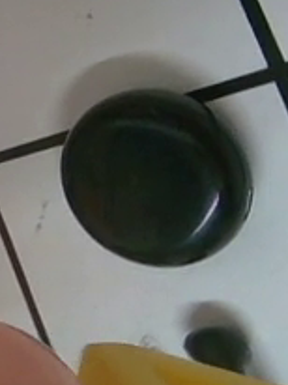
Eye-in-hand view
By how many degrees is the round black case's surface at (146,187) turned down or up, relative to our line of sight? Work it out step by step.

Normal (right, down, forward): [-0.38, 0.25, -0.89]
Result: down by 16 deg

